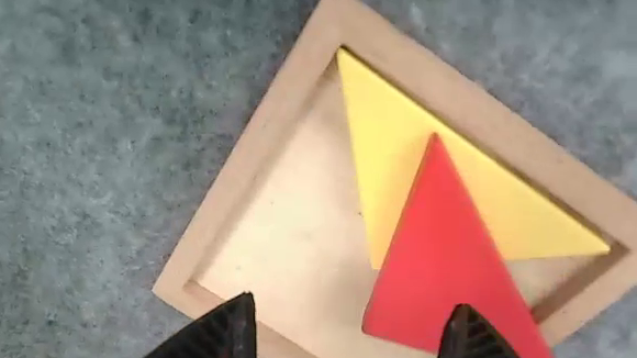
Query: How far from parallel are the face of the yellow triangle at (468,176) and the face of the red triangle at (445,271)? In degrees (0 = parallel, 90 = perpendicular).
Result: 2°
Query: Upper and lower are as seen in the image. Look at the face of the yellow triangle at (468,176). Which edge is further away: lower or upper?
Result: The lower edge
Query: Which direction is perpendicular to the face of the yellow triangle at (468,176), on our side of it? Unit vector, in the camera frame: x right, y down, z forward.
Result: [-0.14, 0.36, -0.92]
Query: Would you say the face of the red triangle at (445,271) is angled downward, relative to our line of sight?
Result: Yes
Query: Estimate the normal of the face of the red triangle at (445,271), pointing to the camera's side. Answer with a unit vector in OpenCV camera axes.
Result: [-0.17, 0.36, -0.92]
